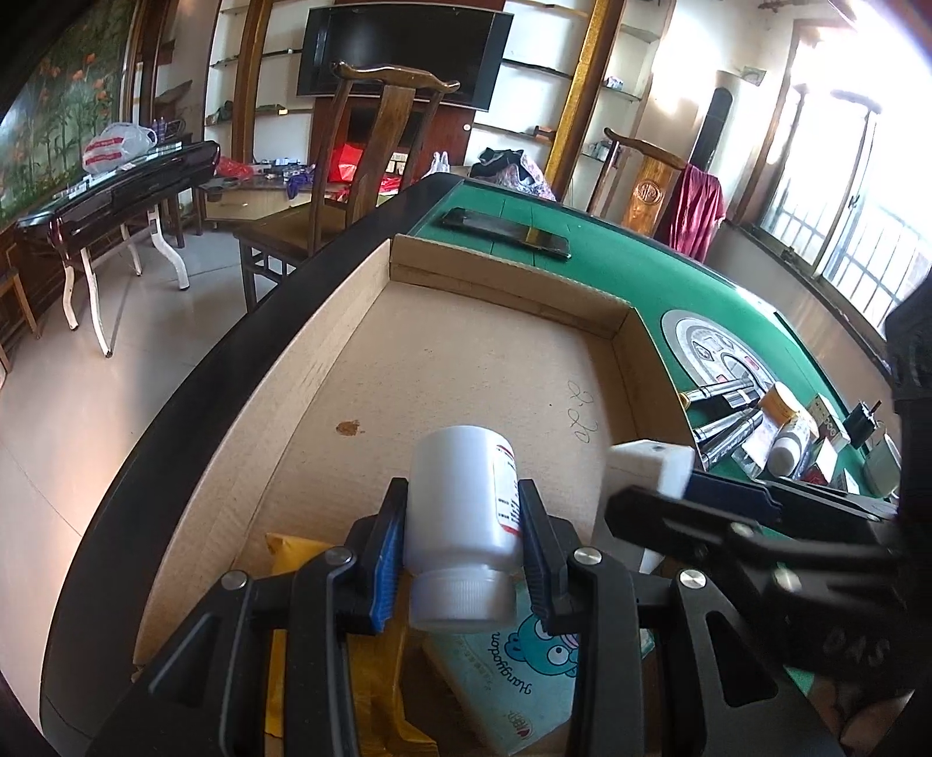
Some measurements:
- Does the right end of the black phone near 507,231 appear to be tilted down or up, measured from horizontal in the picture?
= down
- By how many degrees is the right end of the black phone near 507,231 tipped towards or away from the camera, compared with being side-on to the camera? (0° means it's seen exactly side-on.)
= towards the camera by 2°
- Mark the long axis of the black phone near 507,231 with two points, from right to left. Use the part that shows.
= 572,251 and 440,214
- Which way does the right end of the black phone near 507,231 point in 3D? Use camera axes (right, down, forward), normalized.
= x=0.96, y=0.29, z=-0.03
